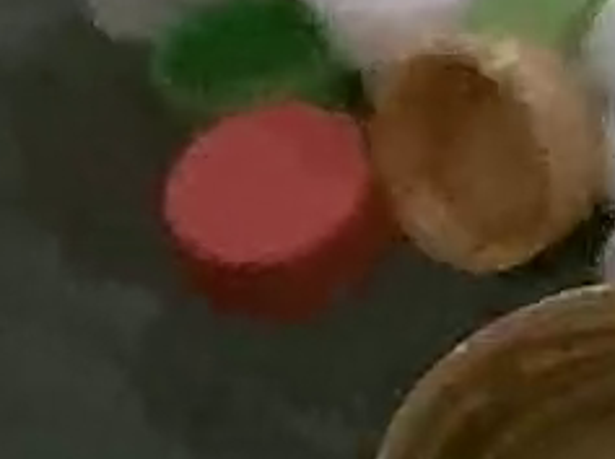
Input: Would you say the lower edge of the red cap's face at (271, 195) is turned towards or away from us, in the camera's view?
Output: Towards
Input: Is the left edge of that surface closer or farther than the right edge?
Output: Farther
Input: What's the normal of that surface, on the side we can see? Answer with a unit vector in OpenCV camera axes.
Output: [-0.27, -0.56, -0.78]
